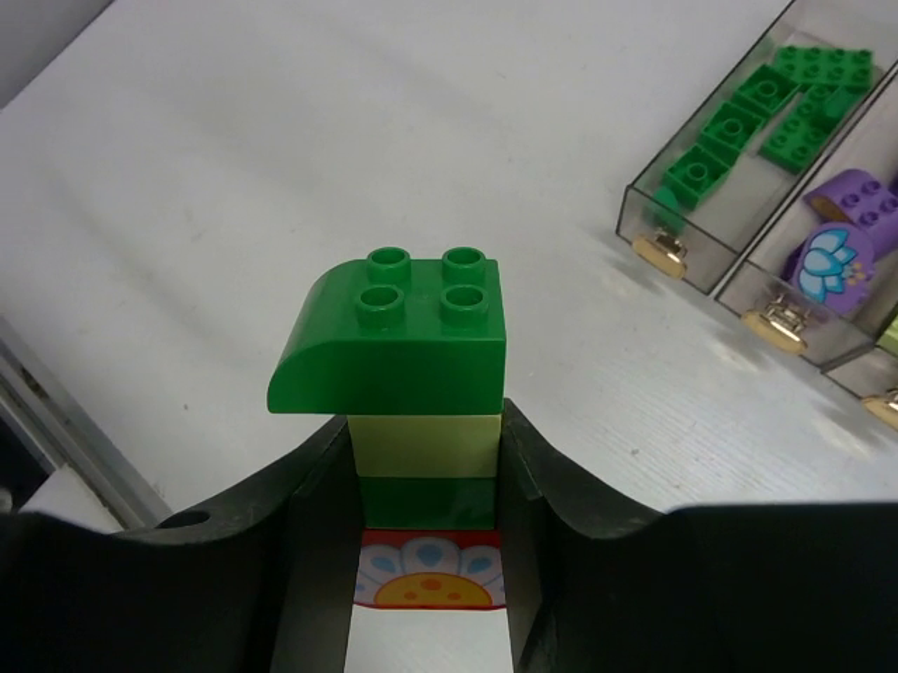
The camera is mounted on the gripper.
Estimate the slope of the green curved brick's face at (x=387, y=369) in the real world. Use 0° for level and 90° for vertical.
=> 49°
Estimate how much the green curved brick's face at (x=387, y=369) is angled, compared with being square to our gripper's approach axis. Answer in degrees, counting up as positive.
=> 17
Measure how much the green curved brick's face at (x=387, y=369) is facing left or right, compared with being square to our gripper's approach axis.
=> Left by 1°
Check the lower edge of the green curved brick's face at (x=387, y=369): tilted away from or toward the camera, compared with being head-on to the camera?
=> Away from the camera
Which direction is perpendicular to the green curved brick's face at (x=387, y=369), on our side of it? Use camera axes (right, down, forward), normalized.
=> (-0.02, 0.53, -0.85)
